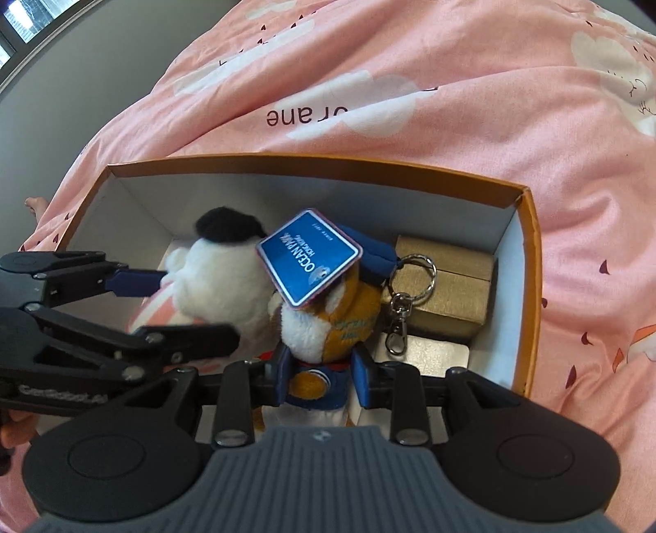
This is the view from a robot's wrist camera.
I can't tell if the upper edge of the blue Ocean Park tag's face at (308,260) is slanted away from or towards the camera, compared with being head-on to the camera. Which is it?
away from the camera
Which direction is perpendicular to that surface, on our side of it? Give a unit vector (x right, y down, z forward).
[-0.39, -0.62, -0.68]
